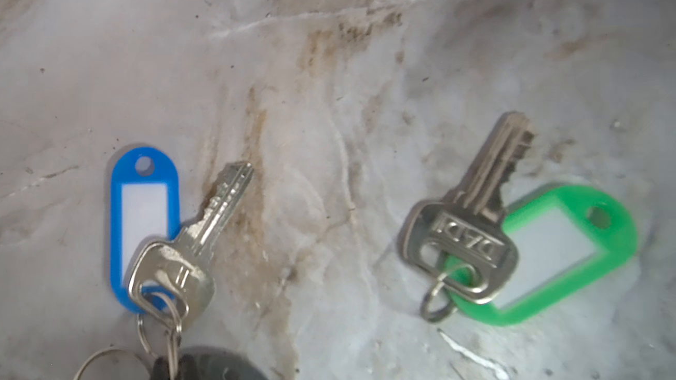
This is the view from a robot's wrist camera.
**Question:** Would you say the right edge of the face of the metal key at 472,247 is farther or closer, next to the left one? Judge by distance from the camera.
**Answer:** farther

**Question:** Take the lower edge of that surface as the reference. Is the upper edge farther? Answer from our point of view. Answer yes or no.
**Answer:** yes

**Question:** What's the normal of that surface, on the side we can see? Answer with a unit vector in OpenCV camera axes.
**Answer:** x=0.16, y=-0.26, z=-0.95

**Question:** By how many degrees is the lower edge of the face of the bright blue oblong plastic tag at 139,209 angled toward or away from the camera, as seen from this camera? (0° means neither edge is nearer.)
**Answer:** toward by 6 degrees

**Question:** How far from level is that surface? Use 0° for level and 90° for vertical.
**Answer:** 4 degrees

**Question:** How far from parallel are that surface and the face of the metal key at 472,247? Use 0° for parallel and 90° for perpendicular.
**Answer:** 13 degrees

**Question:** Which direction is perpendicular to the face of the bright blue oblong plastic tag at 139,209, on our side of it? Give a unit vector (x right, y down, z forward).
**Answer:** x=0.36, y=-0.15, z=-0.92

